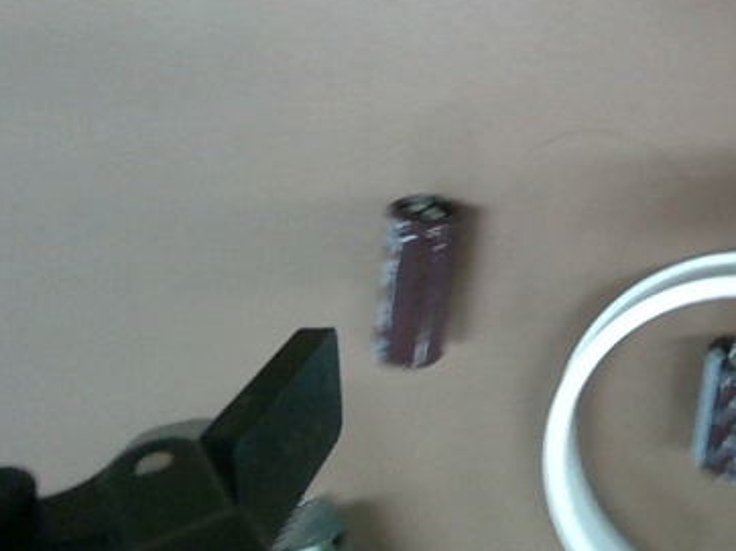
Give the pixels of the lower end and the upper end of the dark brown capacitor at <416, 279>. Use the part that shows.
<411, 367> and <421, 195>
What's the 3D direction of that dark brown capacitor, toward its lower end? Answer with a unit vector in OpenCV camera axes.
[-0.02, 0.93, 0.37]
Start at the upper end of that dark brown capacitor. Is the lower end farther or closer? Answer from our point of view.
farther
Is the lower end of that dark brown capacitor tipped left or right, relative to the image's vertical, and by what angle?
4° left
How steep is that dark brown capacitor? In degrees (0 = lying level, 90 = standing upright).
2°
